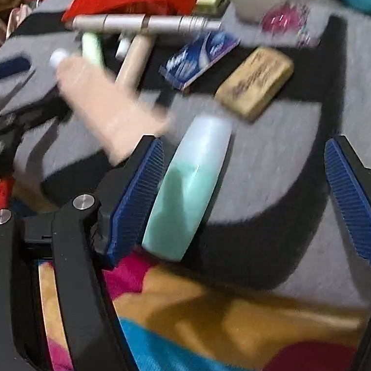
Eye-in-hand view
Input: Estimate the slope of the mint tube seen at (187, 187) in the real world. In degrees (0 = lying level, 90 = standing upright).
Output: 3°.
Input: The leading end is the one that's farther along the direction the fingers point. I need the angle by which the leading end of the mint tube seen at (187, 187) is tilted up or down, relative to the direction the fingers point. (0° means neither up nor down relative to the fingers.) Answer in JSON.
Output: {"direction": "up", "degrees": 41}
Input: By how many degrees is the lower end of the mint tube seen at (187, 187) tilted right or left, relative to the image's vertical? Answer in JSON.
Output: {"direction": "left", "degrees": 20}
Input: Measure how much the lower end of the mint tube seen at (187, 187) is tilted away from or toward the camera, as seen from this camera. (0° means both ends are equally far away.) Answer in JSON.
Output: {"direction": "toward", "degrees": 8}
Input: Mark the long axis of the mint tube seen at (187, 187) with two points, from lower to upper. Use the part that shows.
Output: (162, 258) and (214, 115)
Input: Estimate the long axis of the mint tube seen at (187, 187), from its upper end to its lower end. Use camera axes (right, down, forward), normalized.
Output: [-0.34, 0.93, -0.13]
